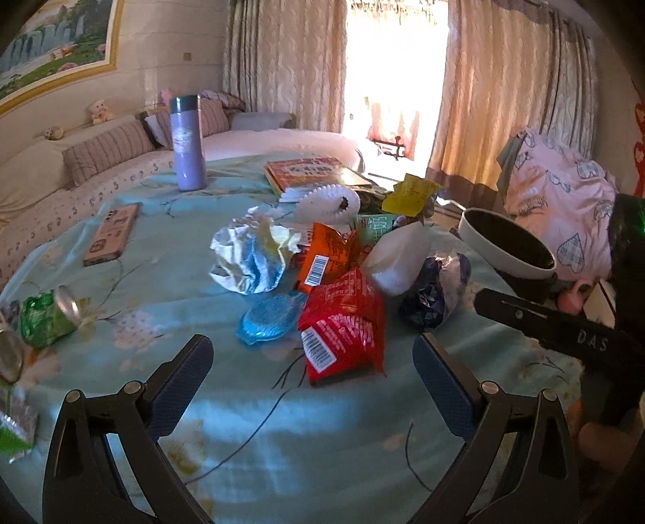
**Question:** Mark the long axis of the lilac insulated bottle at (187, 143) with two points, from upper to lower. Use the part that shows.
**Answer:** (183, 95) and (195, 191)

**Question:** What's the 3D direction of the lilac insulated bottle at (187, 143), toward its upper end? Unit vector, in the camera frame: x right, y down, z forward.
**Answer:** [0.03, -0.81, -0.58]

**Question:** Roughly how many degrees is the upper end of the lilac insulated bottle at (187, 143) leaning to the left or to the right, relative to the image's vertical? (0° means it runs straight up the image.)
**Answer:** 7 deg to the left.

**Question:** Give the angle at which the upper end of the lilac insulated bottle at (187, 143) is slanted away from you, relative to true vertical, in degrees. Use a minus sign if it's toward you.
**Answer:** 2

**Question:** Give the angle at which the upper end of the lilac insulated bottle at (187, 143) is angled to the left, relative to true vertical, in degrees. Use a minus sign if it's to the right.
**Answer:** 2

